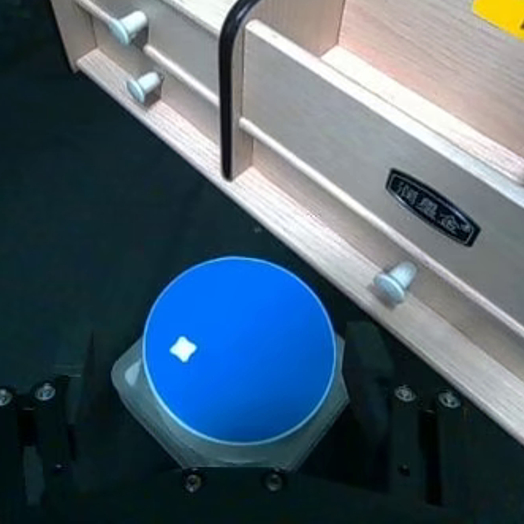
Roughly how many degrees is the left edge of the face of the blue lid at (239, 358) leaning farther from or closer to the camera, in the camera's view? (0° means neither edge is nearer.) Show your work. Normal (right, down, forward): [0.03, -0.49, -0.87]
Result: 0 deg
